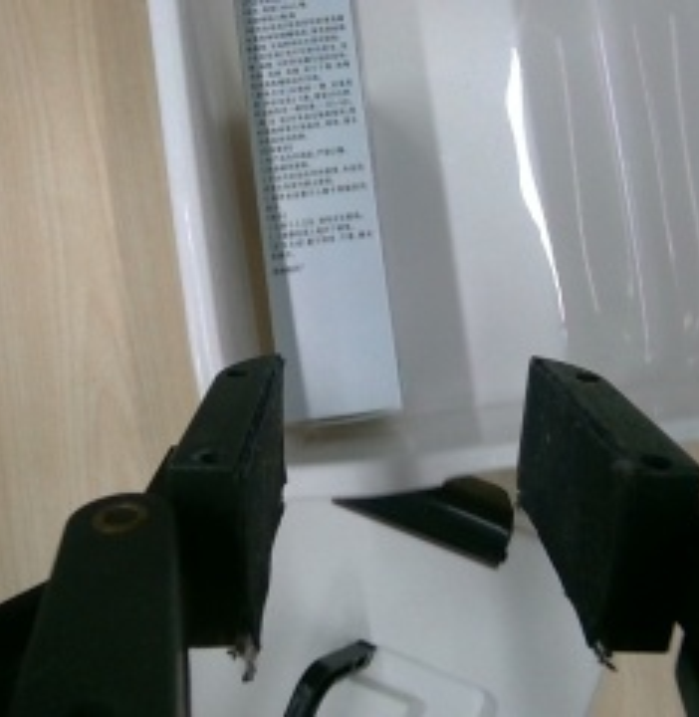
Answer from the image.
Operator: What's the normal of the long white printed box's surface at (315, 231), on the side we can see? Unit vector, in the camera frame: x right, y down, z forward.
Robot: (-0.03, -0.03, -1.00)
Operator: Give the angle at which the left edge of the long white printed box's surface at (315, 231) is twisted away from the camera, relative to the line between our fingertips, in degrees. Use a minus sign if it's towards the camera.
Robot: 3
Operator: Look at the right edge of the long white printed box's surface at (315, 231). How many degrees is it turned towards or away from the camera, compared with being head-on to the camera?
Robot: towards the camera by 5 deg
